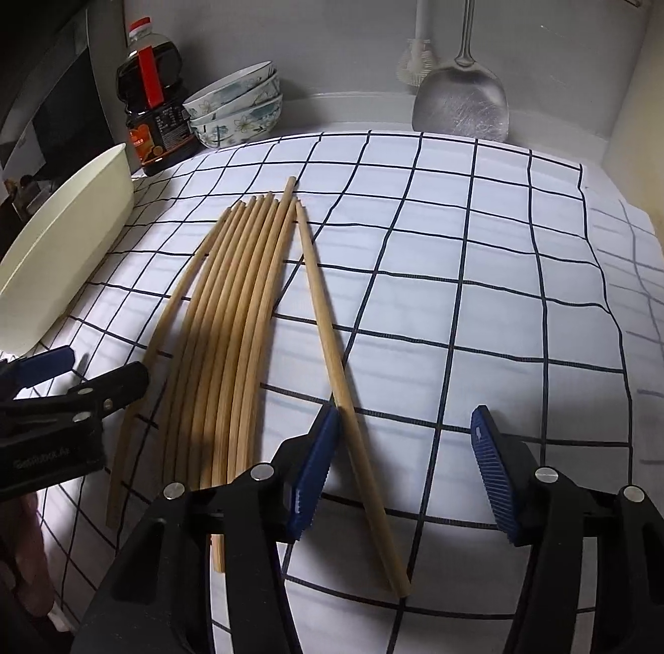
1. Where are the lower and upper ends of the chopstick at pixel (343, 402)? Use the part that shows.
(406, 596) and (302, 201)
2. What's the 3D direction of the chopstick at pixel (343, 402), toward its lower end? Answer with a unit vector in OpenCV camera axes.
[0.19, 0.79, -0.59]
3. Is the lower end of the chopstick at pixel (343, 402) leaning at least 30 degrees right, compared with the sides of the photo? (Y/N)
N
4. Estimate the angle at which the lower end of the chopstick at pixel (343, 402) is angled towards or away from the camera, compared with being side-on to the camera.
Towards by 35 degrees
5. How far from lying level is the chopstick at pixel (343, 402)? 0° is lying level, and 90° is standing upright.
0 degrees
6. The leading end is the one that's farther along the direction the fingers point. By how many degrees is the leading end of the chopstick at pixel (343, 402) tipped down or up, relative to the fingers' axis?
Up by 44 degrees
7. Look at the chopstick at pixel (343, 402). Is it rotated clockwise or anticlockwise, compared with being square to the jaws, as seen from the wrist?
Anticlockwise
